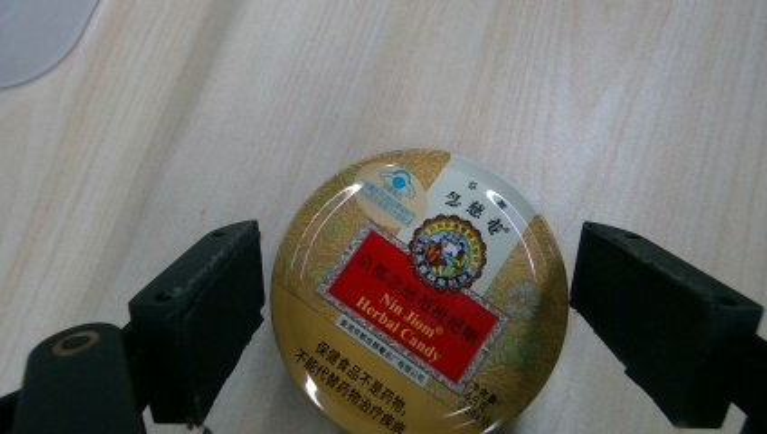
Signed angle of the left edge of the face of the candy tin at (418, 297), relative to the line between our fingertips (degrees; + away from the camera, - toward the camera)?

-1

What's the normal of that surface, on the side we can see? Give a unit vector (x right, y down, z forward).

x=0.02, y=-0.15, z=-0.99

